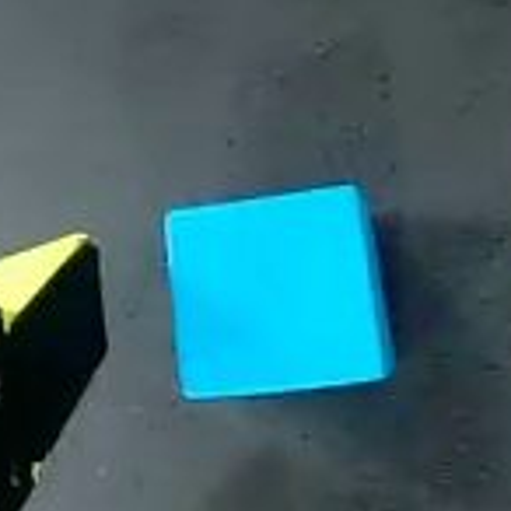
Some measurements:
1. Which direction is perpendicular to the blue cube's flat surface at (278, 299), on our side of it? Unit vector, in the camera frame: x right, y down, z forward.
[-0.26, -0.07, -0.96]
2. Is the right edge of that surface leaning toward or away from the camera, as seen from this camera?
Toward the camera
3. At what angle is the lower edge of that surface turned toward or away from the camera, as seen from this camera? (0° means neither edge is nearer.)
Toward the camera by 1 degree
